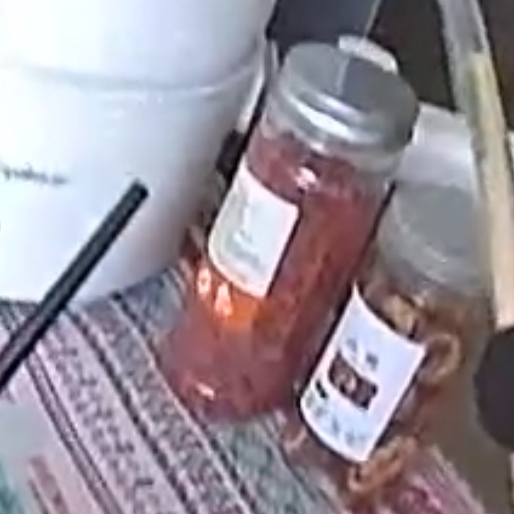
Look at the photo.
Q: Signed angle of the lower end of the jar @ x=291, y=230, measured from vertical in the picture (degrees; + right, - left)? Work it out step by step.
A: Ends: lower x=208, y=417; upper x=368, y=41
Result: -23
